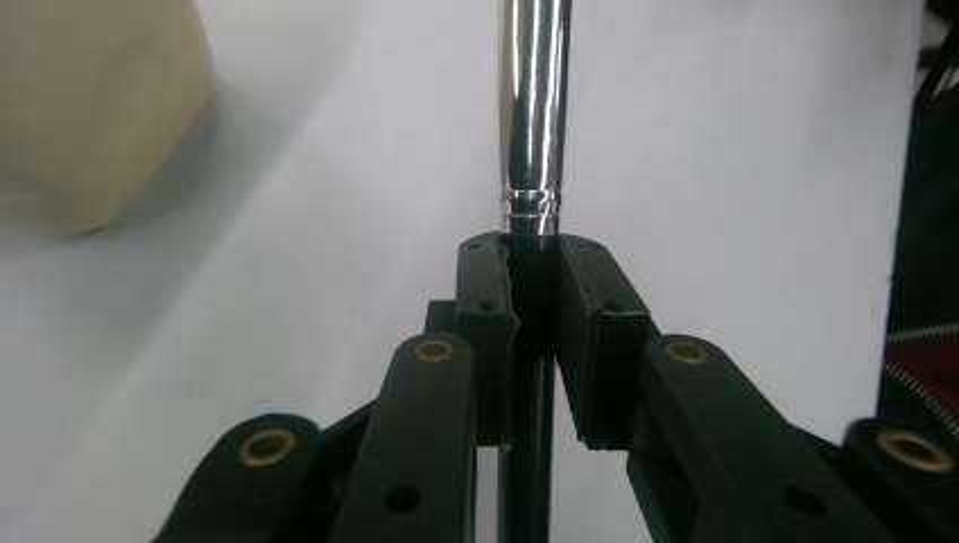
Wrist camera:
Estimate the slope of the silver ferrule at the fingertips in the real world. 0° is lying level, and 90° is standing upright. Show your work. Ends: lower column 529, row 234; upper column 537, row 0
Axis, upper to lower (right, down, forward): [-0.02, 0.98, 0.19]
Up: [0.25, -0.24, -0.94]
Result: 24 degrees
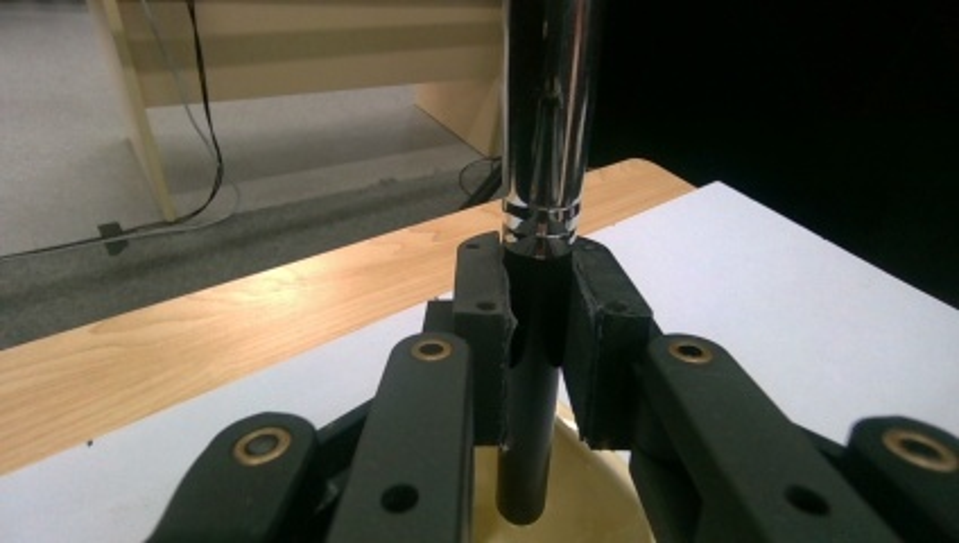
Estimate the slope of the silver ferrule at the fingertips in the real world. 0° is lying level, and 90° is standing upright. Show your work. Ends: upper column 556, row 0; lower column 538, row 259
Axis, lower to upper (right, down, forward): [-0.01, -0.83, -0.56]
Up: [0.10, -0.79, -0.60]
Result: 83 degrees
